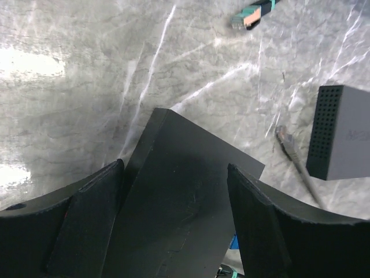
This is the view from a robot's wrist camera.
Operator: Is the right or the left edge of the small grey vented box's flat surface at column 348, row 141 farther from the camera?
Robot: right
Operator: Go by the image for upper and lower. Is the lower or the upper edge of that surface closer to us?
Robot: upper
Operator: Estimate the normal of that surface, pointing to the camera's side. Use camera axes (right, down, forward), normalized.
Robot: x=0.47, y=0.16, z=-0.87
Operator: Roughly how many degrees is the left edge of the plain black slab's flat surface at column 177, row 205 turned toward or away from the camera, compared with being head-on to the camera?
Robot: 30° toward
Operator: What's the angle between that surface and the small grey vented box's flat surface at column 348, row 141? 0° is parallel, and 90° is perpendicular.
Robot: 2°
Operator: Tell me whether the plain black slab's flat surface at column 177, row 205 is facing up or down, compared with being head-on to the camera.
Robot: down
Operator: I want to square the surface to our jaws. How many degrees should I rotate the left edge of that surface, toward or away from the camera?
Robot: turn it 30° away from the camera
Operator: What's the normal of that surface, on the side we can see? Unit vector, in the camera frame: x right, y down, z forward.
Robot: x=0.49, y=0.14, z=-0.86
